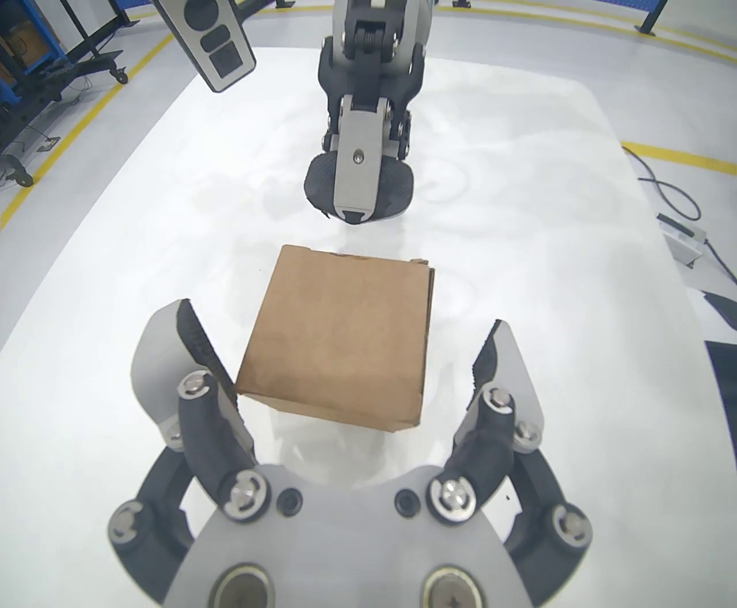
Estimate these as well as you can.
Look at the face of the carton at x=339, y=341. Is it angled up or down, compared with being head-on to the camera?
Up.
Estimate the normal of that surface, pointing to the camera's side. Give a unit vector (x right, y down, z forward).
[0.04, -0.43, -0.90]
